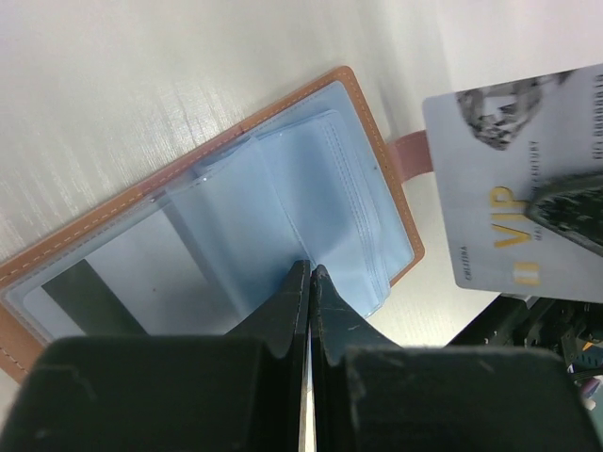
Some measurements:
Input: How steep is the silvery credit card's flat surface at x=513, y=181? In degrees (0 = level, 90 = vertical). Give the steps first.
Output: Normal (right, down, forward): [-0.55, 0.55, -0.63]
Up: [0.53, 0.11, -0.84]
Result: 72°
